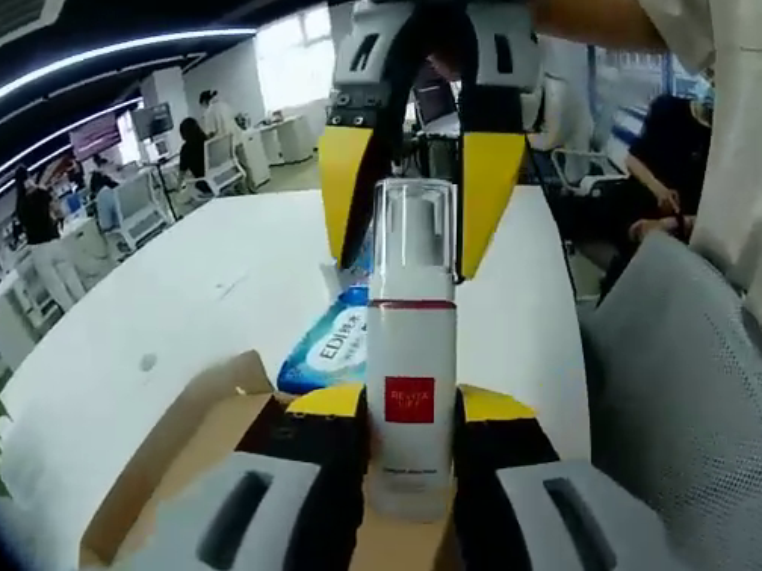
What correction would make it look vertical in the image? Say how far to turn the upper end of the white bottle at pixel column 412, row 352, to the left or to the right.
turn it to the left by 1 degree
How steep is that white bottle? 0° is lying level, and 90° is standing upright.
46 degrees
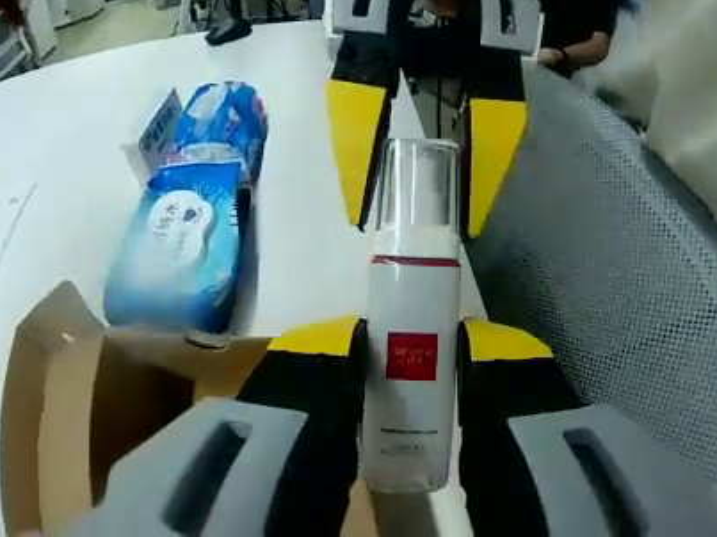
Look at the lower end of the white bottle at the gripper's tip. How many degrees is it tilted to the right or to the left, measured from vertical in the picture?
to the left by 3 degrees
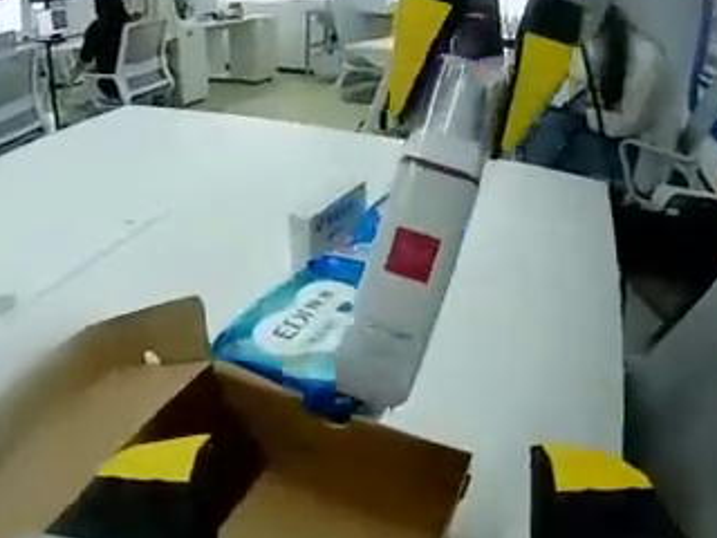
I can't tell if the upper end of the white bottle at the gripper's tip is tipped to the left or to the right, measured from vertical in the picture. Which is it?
to the right
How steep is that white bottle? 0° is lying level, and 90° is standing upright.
59 degrees
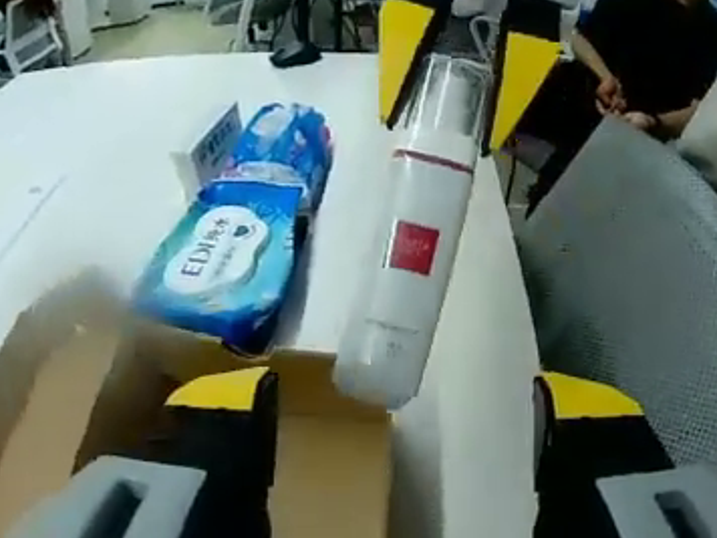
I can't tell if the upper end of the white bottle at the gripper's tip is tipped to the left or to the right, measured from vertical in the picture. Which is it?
to the right
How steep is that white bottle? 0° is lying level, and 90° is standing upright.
42 degrees
